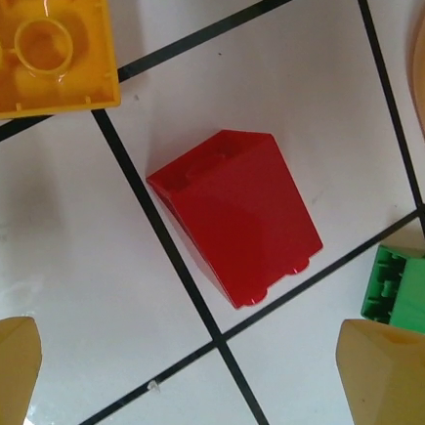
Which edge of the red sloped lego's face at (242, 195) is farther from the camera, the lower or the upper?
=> Lower
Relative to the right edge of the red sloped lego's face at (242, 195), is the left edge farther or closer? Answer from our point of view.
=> Closer
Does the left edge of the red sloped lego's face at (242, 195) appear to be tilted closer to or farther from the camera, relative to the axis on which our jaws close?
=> Closer
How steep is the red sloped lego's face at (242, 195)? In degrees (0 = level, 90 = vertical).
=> 5°
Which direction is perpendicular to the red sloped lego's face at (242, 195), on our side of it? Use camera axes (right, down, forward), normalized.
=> [0.29, 0.29, -0.91]
